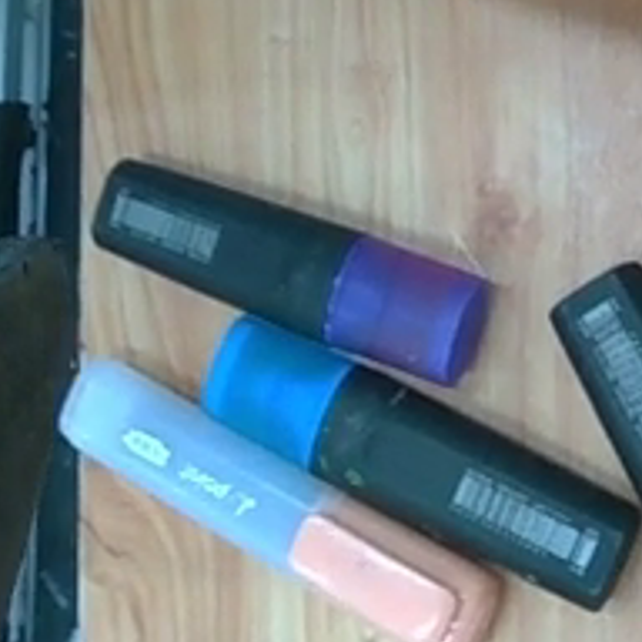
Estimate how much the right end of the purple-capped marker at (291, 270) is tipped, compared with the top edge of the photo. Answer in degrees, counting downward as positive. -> 21
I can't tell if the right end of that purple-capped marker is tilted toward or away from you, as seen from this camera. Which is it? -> toward
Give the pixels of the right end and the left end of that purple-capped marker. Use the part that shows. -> (479, 343) and (100, 194)
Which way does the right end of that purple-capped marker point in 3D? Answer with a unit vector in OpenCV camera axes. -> [0.82, 0.34, -0.46]
